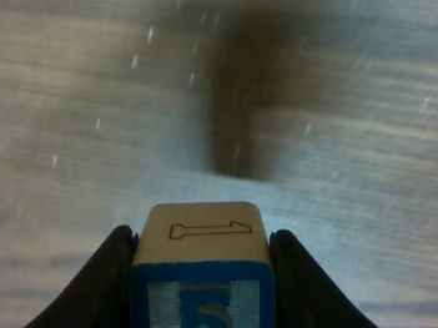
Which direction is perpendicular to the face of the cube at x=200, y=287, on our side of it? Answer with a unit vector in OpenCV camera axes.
x=-0.02, y=0.26, z=-0.96
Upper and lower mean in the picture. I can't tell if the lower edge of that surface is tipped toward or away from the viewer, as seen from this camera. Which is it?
away
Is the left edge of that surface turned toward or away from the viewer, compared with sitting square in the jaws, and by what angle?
away by 1°
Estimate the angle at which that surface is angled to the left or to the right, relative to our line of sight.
left by 4°
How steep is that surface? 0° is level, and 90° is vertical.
11°
